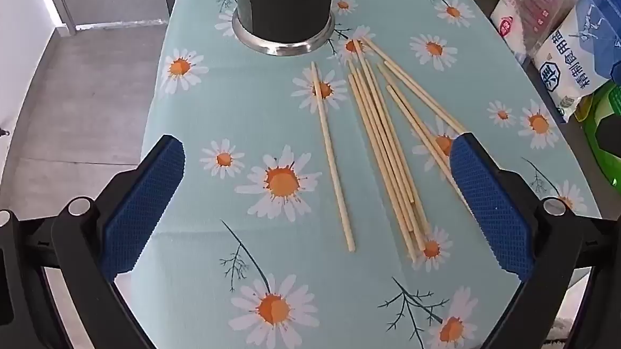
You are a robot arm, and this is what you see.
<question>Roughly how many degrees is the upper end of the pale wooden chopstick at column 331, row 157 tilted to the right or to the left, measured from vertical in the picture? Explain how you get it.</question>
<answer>Ends: upper column 311, row 62; lower column 351, row 252
Result: 12° left</answer>
